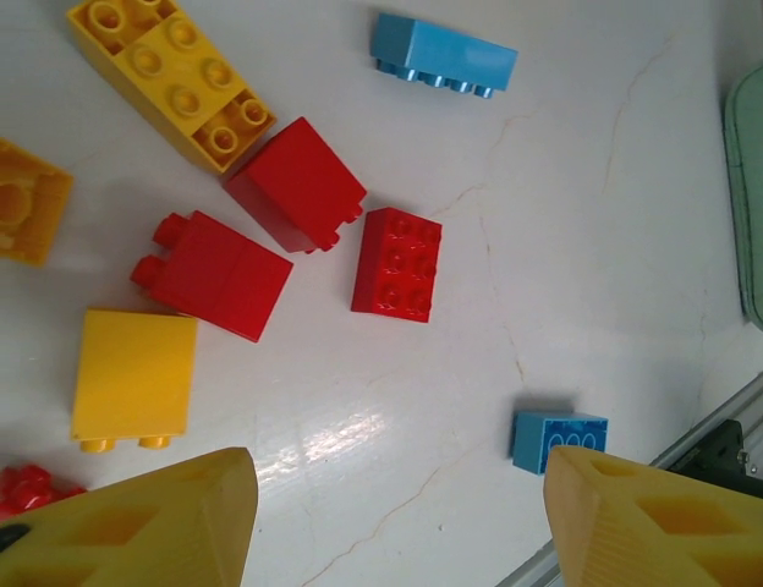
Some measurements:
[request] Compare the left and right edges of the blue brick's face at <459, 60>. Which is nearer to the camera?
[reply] the left edge
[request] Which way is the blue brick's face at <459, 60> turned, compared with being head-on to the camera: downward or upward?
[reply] downward
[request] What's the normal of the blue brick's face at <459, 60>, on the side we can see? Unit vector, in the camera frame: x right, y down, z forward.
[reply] (0.49, 0.48, -0.72)
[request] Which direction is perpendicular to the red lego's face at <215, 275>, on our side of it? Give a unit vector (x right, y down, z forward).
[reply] (0.53, 0.00, -0.85)
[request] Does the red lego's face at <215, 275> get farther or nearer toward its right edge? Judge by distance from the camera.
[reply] farther
